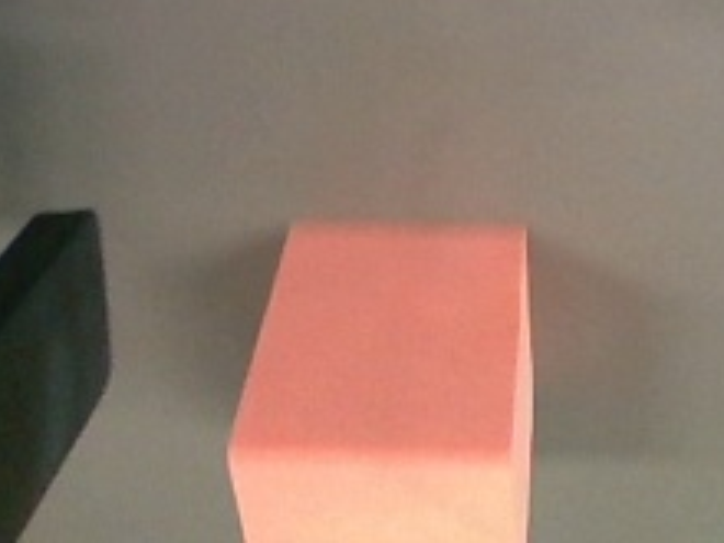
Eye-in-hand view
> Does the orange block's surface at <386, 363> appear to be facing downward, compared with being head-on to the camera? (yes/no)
no
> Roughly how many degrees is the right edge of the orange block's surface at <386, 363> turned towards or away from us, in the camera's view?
4 deg towards us
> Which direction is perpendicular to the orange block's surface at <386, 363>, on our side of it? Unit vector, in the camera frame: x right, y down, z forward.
[-0.06, -0.70, -0.71]
